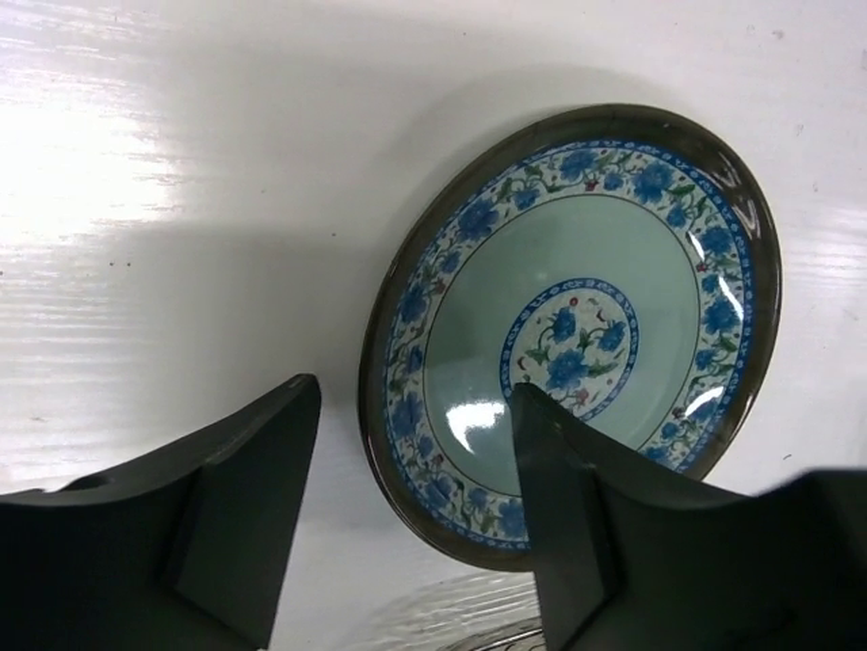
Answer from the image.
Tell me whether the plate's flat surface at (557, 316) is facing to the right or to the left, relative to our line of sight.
to the right
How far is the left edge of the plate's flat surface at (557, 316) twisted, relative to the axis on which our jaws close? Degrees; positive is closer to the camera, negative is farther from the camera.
21
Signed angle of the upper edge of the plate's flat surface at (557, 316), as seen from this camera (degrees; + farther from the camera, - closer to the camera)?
-20
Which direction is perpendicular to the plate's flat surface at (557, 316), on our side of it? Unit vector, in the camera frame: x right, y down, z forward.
(0.35, 0.30, -0.89)
